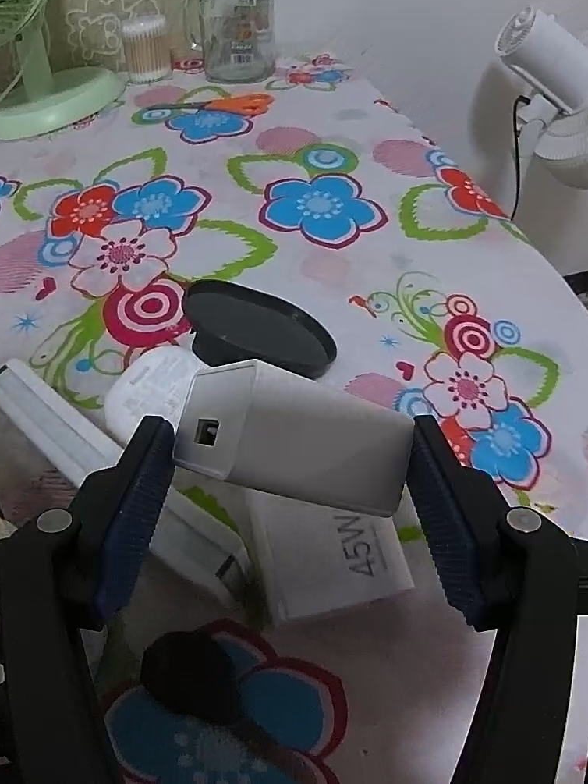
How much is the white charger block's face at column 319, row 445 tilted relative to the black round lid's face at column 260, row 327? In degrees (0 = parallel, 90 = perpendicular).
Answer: 46°
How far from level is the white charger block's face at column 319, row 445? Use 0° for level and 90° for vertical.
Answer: 46°
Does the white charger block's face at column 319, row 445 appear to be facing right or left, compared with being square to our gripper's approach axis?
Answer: Right
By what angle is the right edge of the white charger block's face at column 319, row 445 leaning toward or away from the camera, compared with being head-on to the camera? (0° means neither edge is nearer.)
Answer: Away from the camera by 32°
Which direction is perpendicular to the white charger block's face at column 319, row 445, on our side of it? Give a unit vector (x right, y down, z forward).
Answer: [0.48, 0.04, -0.88]
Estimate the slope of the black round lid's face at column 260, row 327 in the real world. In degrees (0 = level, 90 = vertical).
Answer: 31°
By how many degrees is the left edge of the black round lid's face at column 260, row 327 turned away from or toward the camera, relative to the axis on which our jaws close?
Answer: Toward the camera by 25°
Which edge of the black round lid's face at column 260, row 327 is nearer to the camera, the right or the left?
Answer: The left edge
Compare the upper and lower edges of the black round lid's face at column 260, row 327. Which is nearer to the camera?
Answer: The lower edge
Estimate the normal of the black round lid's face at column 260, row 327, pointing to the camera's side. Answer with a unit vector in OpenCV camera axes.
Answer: [0.44, -0.68, -0.59]
